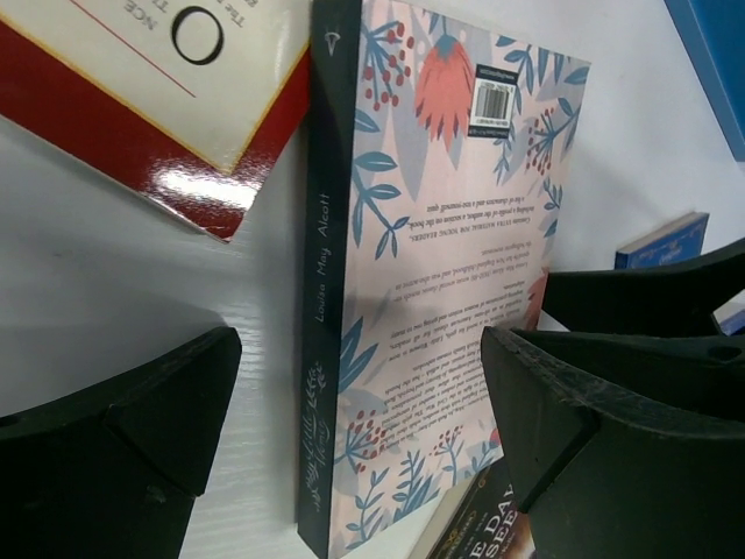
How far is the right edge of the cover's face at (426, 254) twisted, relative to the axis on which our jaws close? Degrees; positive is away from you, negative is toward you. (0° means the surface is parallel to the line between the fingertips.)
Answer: 41
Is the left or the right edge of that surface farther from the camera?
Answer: Right.
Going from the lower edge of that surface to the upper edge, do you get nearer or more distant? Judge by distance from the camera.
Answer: Nearer.
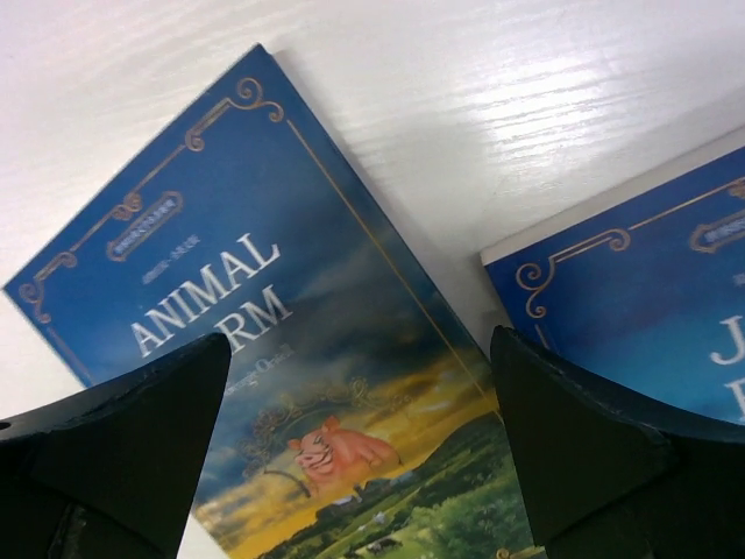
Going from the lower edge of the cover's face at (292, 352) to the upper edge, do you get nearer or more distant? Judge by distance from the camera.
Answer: Nearer.
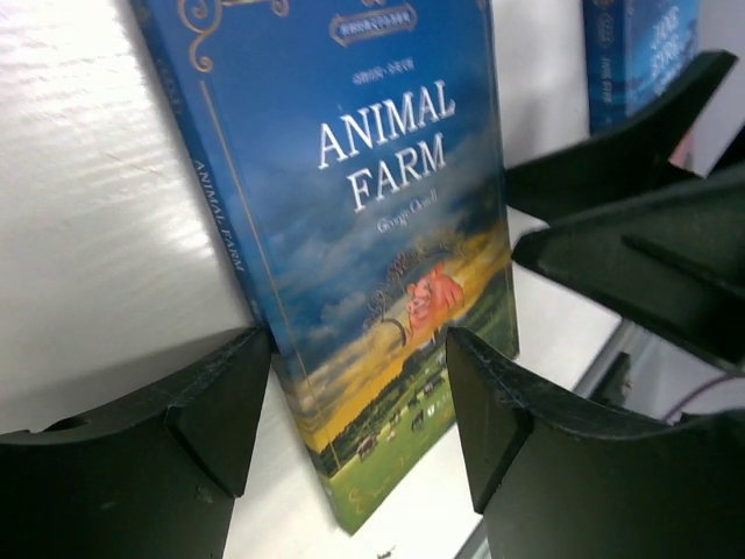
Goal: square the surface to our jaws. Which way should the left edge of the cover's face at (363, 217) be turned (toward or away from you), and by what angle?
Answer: Turn it away from me by 45 degrees.
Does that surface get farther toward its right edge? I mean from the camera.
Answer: Yes.
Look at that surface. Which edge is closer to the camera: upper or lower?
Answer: Upper.
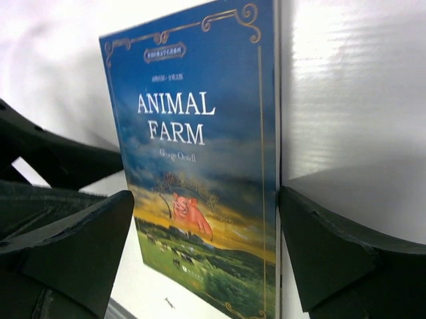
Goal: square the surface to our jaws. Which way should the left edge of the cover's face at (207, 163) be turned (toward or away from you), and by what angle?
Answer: Turn it toward me by 37 degrees.
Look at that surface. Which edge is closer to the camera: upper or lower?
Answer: Upper.
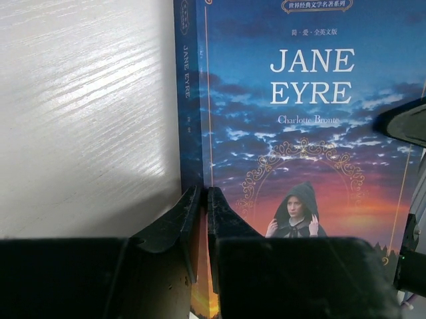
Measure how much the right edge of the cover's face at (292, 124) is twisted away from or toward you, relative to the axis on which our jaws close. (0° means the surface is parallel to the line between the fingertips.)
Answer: Away by 7 degrees.
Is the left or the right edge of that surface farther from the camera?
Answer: Right.
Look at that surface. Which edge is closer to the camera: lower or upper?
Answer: Upper.
